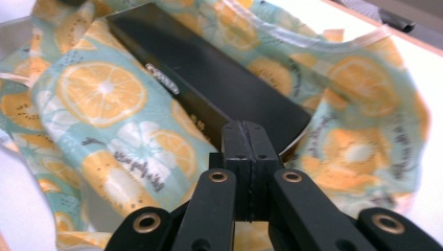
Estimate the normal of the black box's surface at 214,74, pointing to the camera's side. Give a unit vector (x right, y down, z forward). (0.11, -0.59, -0.80)
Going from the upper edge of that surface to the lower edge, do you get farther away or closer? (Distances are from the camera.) closer
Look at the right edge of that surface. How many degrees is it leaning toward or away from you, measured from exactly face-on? away by 8°
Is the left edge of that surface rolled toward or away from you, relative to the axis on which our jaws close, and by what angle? toward by 6°
